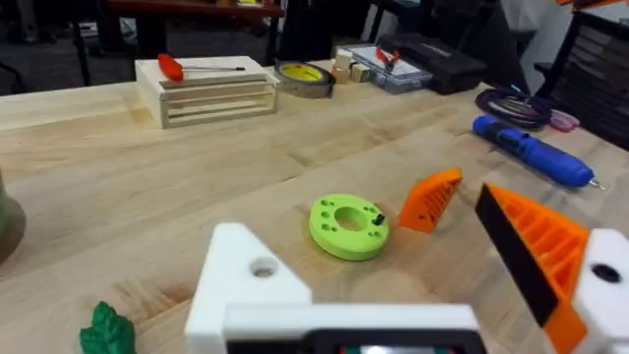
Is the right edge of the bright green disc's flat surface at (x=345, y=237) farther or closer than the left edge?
Farther.
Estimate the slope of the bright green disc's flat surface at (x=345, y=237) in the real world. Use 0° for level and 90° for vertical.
0 degrees.
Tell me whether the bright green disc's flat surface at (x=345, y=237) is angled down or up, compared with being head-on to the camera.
Up.
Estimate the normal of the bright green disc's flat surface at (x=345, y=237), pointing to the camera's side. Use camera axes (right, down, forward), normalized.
[0.20, -0.77, -0.60]
